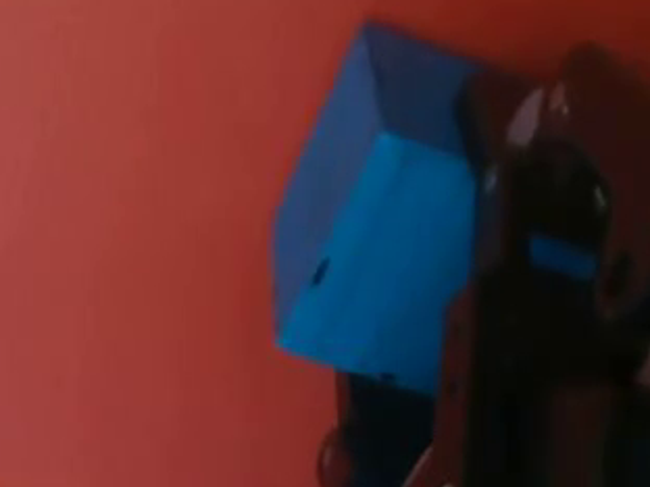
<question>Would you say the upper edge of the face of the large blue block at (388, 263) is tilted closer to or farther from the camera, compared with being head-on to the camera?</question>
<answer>closer</answer>
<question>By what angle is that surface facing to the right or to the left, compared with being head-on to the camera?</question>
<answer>4° left</answer>
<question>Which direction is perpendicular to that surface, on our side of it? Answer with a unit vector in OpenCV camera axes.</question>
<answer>[-0.11, 0.49, -0.86]</answer>
